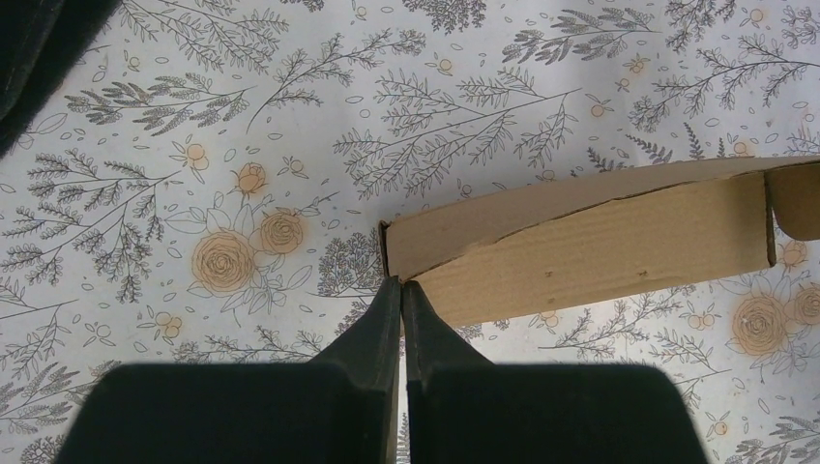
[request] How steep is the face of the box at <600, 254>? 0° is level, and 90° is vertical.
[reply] 6°
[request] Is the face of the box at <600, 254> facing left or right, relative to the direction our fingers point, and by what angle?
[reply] right by 7°
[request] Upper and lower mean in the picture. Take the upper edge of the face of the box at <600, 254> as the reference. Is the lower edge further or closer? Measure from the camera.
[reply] further
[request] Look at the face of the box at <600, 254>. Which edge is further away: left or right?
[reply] right
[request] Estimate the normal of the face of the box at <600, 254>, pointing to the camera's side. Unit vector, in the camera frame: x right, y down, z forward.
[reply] (0.08, 0.09, -0.99)
